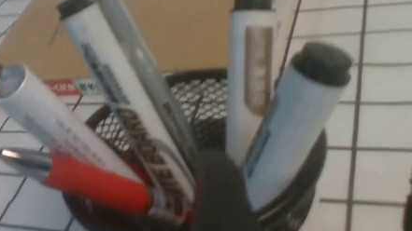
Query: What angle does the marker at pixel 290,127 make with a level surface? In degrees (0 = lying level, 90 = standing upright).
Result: 61°
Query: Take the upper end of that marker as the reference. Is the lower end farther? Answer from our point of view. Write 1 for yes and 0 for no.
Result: 1
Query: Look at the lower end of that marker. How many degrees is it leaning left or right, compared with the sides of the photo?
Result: left by 27°
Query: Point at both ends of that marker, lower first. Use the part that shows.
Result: 250,207 and 331,45
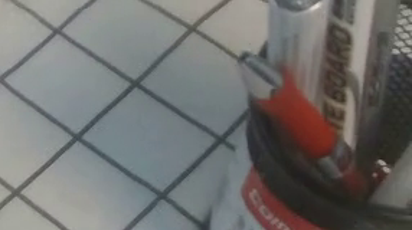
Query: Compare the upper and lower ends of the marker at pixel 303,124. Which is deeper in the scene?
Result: the lower end
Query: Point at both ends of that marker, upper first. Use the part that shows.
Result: 241,55 and 367,194
